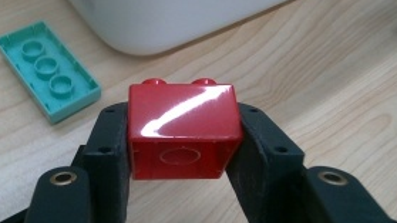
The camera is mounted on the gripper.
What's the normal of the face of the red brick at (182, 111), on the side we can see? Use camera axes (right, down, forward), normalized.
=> [0.14, -0.51, -0.85]
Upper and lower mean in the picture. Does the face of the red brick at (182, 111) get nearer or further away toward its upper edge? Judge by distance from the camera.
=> further away
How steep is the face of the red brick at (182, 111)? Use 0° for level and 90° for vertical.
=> 7 degrees
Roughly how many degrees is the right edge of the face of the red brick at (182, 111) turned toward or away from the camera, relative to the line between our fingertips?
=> 0 degrees
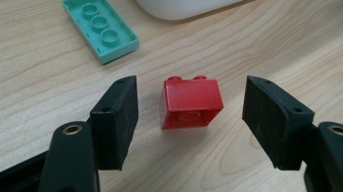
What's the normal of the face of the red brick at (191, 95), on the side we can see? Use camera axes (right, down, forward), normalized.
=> [0.15, -0.44, -0.89]
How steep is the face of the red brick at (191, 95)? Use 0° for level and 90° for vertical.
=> 1 degree
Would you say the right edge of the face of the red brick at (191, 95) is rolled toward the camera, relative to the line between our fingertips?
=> no
